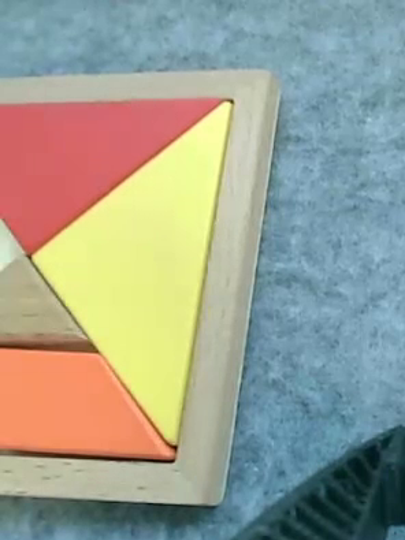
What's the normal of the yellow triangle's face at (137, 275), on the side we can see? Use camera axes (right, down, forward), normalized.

[-0.42, -0.38, -0.83]

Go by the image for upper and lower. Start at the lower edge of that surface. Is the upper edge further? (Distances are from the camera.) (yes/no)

yes

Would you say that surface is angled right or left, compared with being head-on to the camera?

left

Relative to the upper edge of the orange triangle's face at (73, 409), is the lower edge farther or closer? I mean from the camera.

closer

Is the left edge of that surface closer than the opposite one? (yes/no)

no

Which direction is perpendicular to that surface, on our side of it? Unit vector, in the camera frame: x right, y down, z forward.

[-0.43, -0.37, -0.82]

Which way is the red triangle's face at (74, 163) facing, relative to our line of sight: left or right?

left

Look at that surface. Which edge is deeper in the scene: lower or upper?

the upper edge

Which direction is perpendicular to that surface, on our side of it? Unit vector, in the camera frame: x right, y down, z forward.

[-0.44, -0.38, -0.82]

